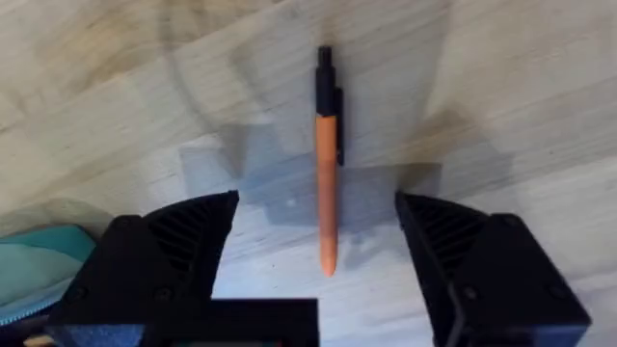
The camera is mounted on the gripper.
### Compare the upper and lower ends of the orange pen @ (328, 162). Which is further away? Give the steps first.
Ends: lower (326, 276); upper (329, 46)
Axis, upper to lower (right, down, forward): x=0.02, y=0.87, z=0.50
Result: Lower.

